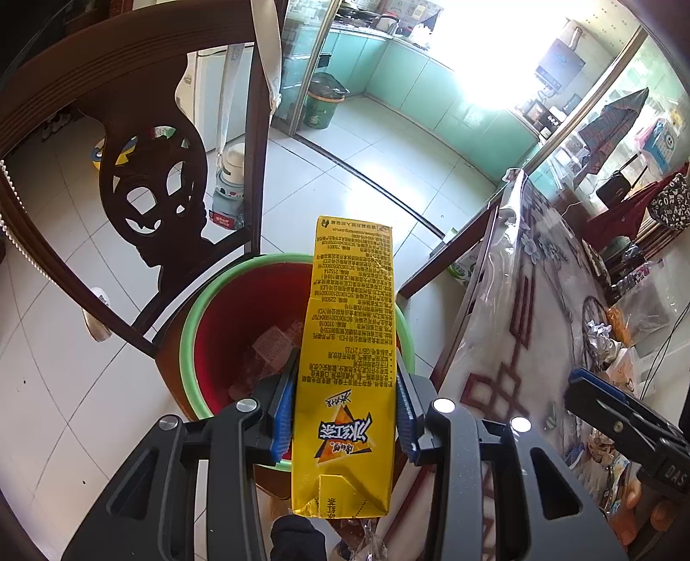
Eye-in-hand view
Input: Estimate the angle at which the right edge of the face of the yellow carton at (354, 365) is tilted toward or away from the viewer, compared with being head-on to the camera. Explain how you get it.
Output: Normal (right, down, forward): (0.10, -0.45, -0.89)
Result: 8 degrees away
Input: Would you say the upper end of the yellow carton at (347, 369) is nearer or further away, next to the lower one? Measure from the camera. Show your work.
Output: Ends: upper (354, 217); lower (339, 518)
Axis, lower to upper (right, down, forward): (0.05, -0.89, 0.45)
Result: further away
